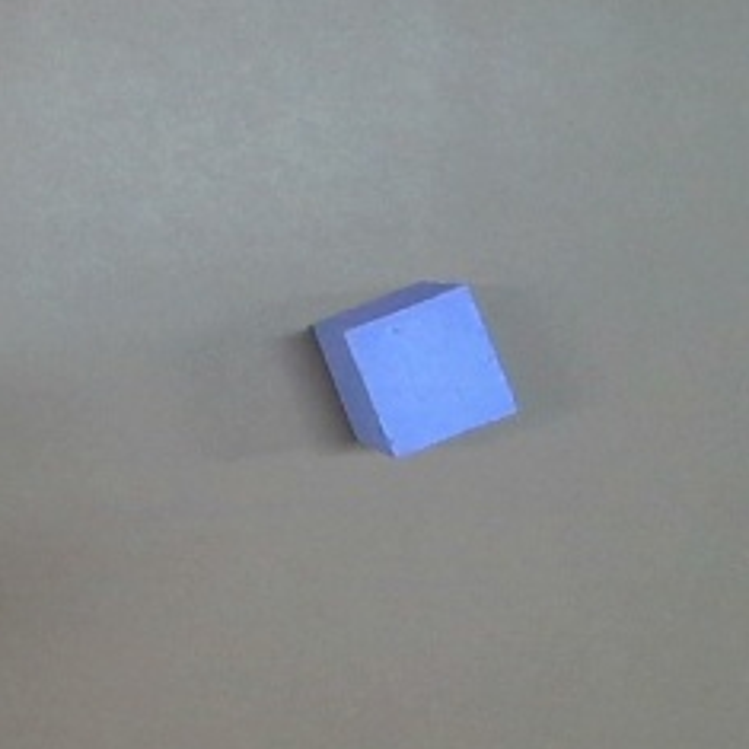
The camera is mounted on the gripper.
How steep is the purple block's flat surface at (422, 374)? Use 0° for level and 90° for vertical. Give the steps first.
Normal (right, down, forward): (0.23, 0.07, -0.97)
Up: (0.27, 0.10, -0.96)
Result: 3°
